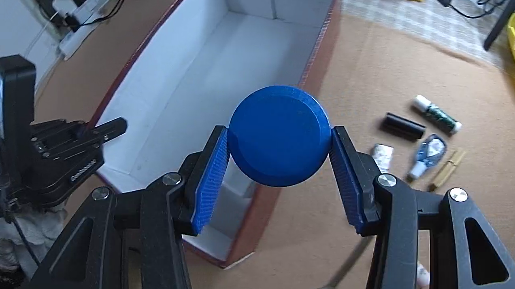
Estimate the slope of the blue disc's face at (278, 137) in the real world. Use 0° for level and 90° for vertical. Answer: 24 deg.
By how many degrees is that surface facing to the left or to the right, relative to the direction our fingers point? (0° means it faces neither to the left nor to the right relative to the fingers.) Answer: 6 deg left.
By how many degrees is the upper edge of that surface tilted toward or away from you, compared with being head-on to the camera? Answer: 6 deg toward.
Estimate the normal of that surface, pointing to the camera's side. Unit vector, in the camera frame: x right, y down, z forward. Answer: x=-0.17, y=0.12, z=-0.98
